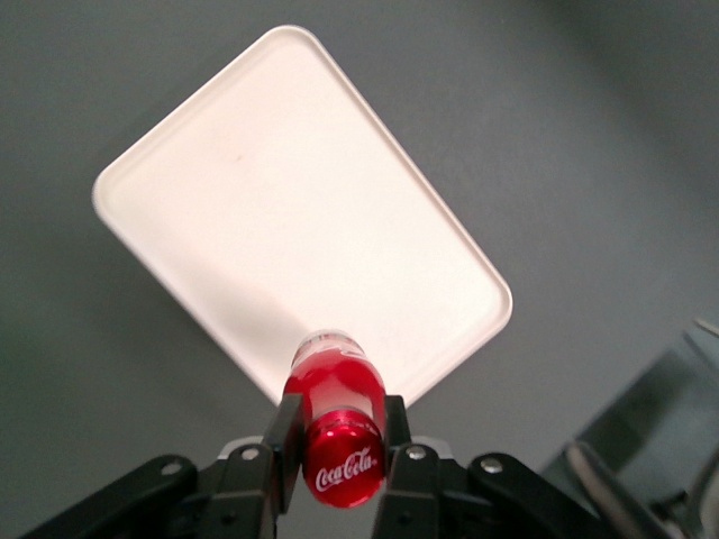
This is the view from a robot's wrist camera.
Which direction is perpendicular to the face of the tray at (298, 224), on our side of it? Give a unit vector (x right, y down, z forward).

[0.11, 0.12, -0.99]

